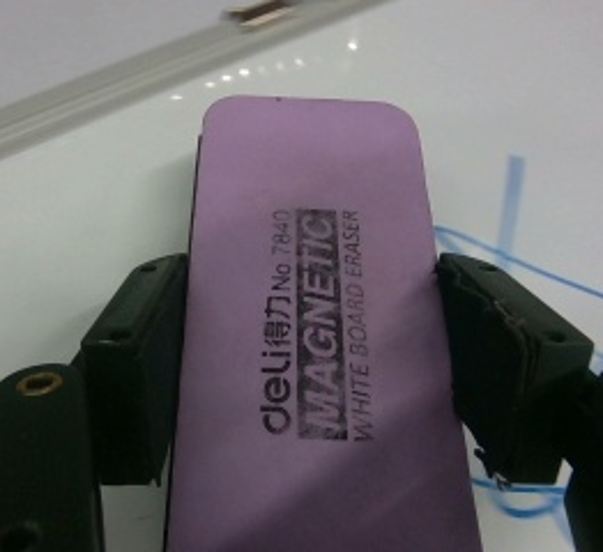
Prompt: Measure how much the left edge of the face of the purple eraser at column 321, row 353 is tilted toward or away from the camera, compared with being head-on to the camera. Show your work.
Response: Normal (right, down, forward): x=0.12, y=-0.41, z=-0.91
Result: toward by 9°

